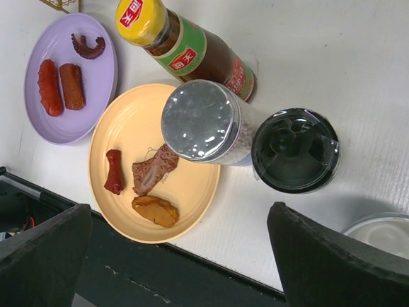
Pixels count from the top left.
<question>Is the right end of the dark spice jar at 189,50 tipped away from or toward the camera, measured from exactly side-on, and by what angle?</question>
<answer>52° away</answer>
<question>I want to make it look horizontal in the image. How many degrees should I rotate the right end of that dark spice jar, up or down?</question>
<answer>turn it 27° up</answer>
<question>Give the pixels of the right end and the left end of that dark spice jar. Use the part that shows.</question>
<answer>258,86 and 115,12</answer>
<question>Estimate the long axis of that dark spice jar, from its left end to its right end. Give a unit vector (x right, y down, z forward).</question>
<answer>(0.56, 0.05, 0.83)</answer>
